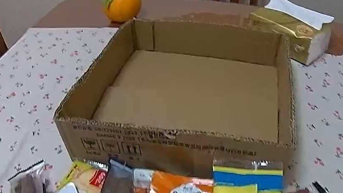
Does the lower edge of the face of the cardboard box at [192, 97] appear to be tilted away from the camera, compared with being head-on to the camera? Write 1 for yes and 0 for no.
0
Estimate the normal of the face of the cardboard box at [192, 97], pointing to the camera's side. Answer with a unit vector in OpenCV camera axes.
(-0.02, -0.78, -0.62)
